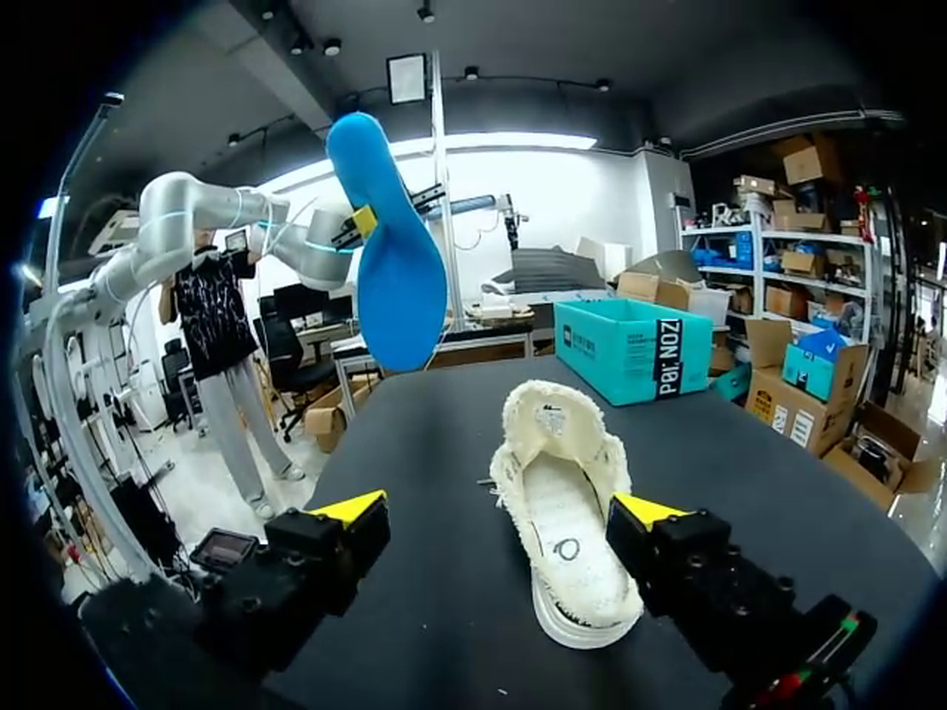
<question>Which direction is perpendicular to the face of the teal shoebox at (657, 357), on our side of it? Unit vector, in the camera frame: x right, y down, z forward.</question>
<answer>[0.04, 0.26, -0.96]</answer>
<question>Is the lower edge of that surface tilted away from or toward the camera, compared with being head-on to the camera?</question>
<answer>Away from the camera.</answer>
